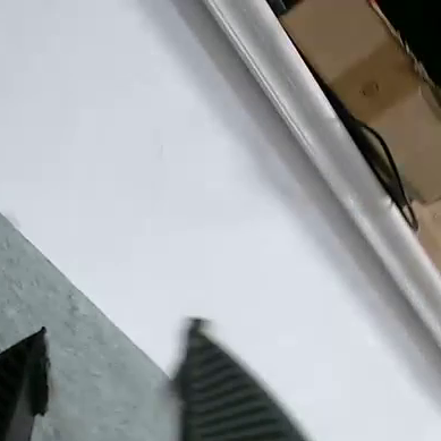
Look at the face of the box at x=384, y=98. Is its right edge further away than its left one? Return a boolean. True
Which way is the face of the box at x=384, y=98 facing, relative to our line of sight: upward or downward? Downward
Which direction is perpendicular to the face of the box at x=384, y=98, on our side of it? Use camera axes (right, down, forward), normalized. [0.07, 0.47, -0.88]
